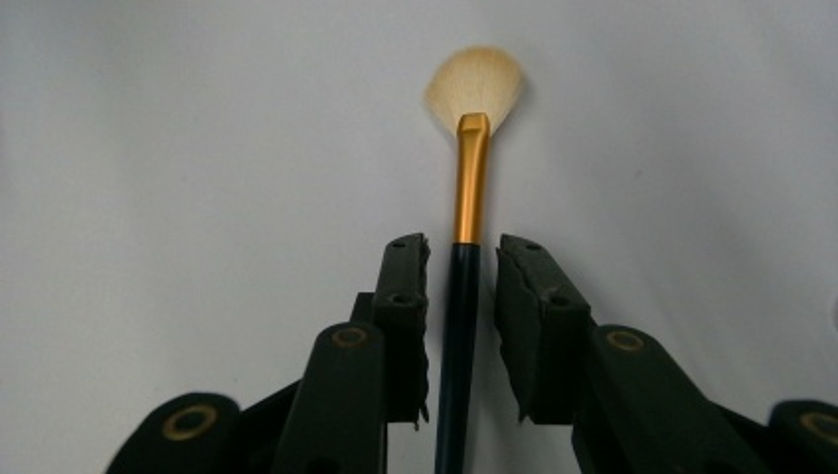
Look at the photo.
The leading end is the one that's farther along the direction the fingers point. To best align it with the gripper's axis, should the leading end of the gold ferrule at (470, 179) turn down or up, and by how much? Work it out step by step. Ends: upper (475, 113); lower (466, 243)
Axis, lower to upper (right, down, forward): [0.08, -0.99, 0.13]
Fingers: [-0.01, -0.31, 0.95]
Result: turn it down by 65°
